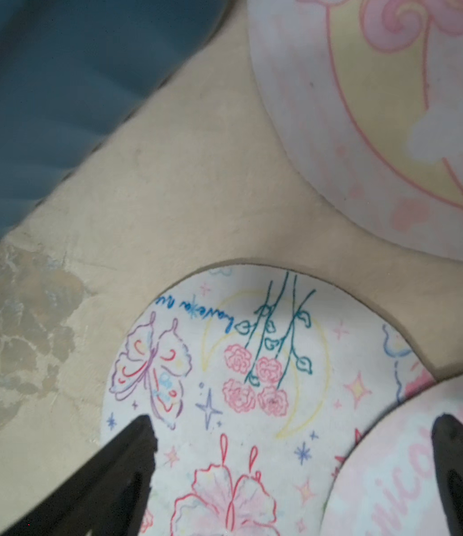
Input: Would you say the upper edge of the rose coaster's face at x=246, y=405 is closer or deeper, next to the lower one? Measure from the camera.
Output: closer
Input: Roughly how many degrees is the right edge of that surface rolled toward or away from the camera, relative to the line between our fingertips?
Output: toward by 15 degrees
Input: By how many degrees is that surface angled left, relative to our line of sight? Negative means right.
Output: 26
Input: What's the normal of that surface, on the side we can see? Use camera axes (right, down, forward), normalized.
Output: (-0.45, 0.10, -0.89)
